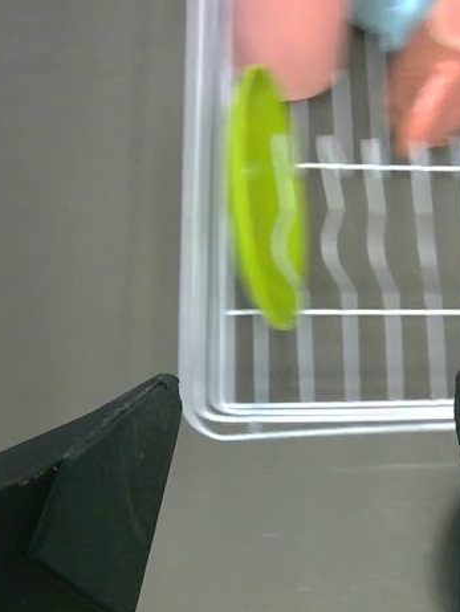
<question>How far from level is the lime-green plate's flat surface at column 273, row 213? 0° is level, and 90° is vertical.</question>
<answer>70 degrees</answer>
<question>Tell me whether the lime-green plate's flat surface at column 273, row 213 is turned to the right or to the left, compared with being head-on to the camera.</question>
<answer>Right</answer>
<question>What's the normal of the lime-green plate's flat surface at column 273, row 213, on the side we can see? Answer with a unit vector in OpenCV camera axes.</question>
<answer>[0.93, -0.07, -0.36]</answer>
